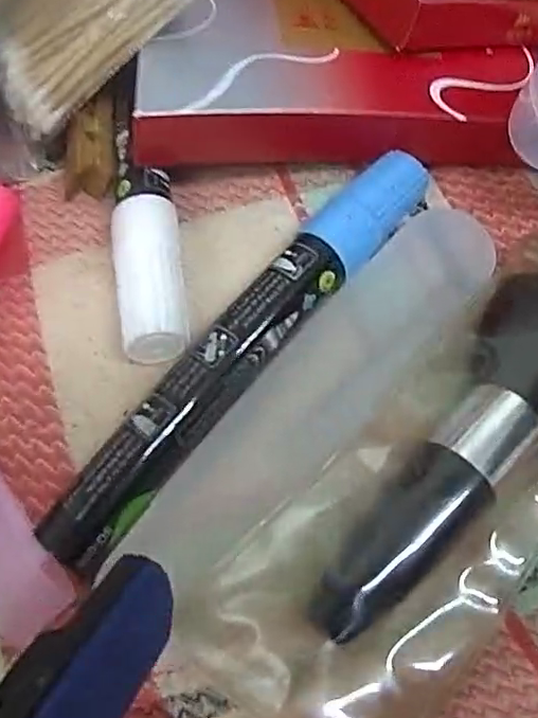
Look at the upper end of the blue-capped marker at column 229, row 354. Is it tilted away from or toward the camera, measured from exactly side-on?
Away
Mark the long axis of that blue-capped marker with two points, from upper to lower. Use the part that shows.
column 417, row 159 and column 58, row 561
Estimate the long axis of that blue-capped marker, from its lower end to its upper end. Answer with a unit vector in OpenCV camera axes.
(0.64, -0.72, 0.26)
